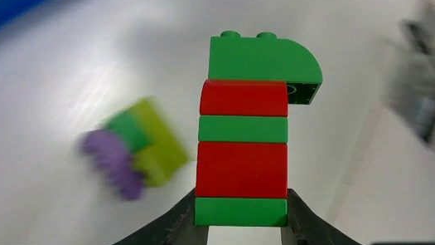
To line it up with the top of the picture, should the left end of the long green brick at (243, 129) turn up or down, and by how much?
turn it 2 deg down
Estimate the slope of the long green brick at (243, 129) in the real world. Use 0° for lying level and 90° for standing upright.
24 deg
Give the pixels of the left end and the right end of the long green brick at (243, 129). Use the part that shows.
(198, 127) and (287, 131)
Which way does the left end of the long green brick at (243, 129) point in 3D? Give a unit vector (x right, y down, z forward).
(-1.00, -0.04, 0.02)
